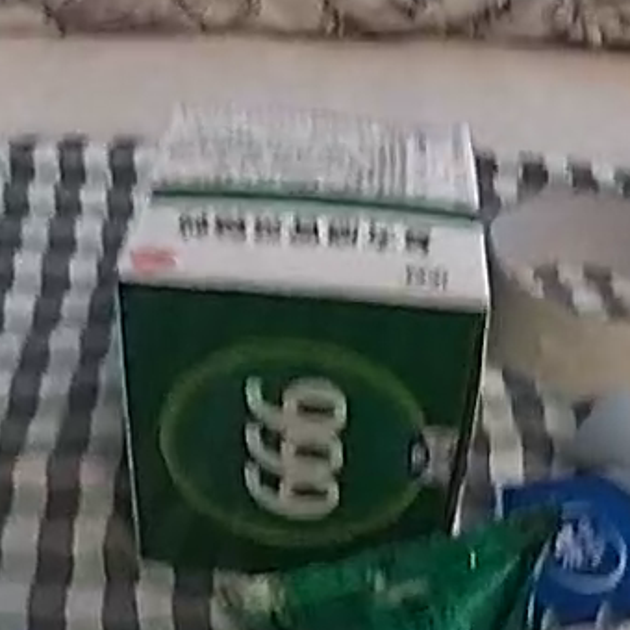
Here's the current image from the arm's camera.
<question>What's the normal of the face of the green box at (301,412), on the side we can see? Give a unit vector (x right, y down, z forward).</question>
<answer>x=-0.07, y=0.58, z=-0.81</answer>
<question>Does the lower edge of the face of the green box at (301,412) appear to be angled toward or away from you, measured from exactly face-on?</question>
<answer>Away from me</answer>
